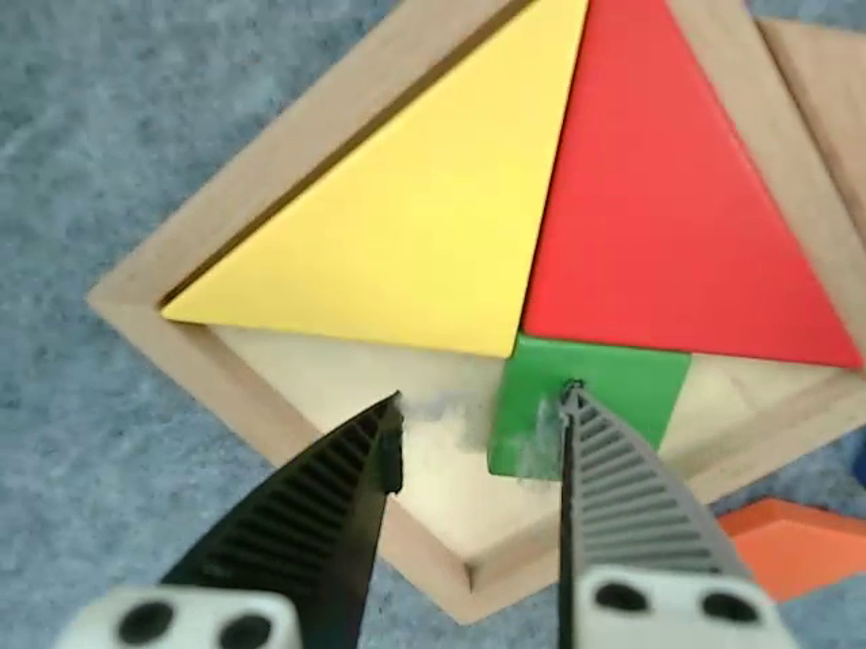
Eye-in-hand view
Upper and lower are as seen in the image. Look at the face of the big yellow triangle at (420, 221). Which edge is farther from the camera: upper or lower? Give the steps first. Normal (right, down, forward): [-0.02, 0.47, -0.88]
Result: Lower.
